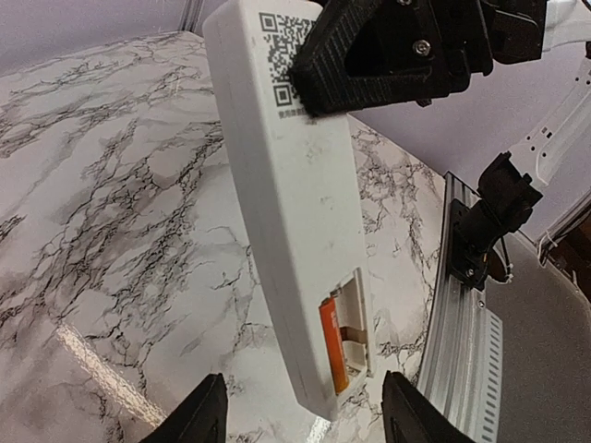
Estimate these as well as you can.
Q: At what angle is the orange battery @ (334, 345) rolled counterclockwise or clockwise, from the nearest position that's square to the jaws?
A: Counterclockwise by 9°
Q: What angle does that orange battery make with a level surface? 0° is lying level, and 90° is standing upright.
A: 49°
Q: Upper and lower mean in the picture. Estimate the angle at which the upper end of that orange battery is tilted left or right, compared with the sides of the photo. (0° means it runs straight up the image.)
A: Left by 10°
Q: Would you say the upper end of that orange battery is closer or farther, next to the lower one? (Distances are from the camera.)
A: Closer
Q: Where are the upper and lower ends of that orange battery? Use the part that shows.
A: (325, 298) and (342, 392)
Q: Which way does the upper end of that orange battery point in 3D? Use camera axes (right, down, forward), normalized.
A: (-0.19, -0.92, -0.34)
